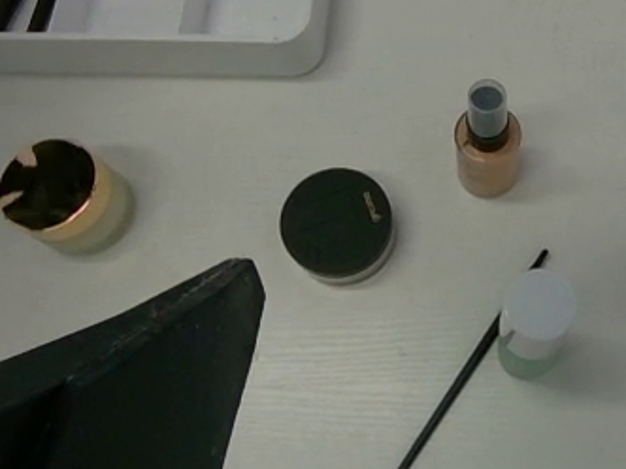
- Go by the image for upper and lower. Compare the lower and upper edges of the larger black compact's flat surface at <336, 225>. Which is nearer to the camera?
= Lower
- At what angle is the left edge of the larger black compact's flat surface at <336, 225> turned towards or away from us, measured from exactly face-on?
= Away by 12 deg
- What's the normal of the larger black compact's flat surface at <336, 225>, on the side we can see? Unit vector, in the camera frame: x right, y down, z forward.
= (-0.23, -0.23, -0.94)
